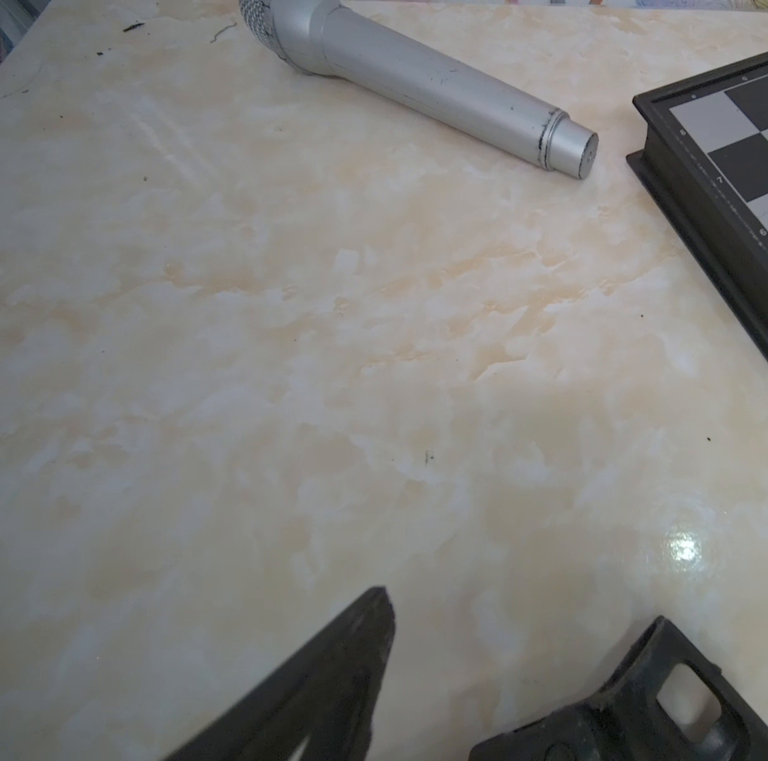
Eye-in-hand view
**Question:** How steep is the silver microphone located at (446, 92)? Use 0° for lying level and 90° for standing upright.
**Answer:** 2 deg

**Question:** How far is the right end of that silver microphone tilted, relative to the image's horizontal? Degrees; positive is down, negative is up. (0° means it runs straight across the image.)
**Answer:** 24

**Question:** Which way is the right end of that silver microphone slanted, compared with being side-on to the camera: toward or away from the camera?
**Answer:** toward

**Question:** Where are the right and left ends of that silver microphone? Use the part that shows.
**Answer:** (594, 157) and (239, 2)

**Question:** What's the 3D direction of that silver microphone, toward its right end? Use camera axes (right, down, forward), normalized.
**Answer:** x=0.78, y=0.41, z=-0.48

